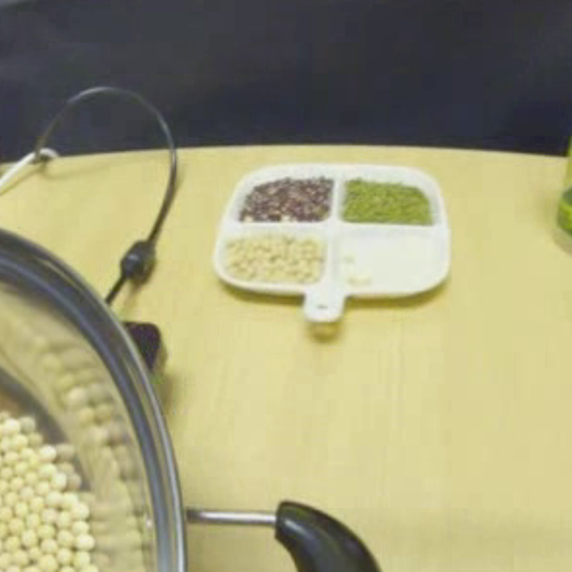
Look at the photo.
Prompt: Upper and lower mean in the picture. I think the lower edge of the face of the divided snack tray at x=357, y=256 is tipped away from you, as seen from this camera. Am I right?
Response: No

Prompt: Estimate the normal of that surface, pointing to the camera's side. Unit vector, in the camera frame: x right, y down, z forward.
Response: [-0.07, -0.73, -0.68]

